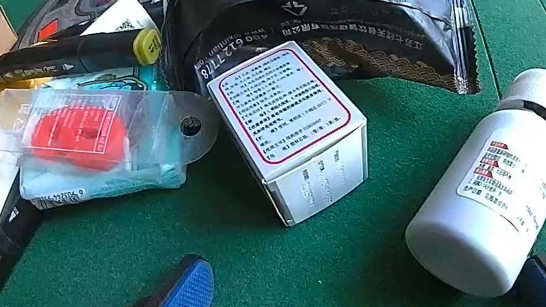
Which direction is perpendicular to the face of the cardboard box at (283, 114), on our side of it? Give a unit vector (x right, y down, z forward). (-0.21, -0.51, -0.84)
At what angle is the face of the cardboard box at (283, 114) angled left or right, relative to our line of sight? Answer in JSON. {"direction": "left", "degrees": 13}
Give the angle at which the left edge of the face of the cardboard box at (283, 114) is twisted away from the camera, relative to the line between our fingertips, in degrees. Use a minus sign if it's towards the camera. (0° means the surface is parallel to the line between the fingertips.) 0
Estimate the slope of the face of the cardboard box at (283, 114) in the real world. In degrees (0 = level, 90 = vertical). 2 degrees.
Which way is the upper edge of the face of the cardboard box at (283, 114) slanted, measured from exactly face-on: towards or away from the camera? Away.
